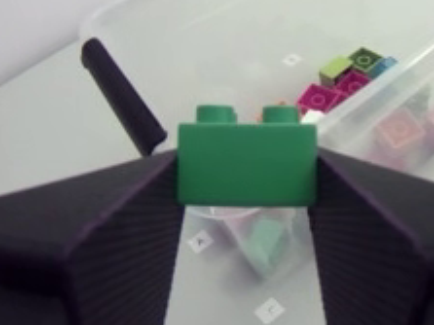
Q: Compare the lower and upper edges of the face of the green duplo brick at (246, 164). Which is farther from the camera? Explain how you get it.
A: Normal (right, down, forward): [-0.08, 0.15, -0.99]
Result: the lower edge
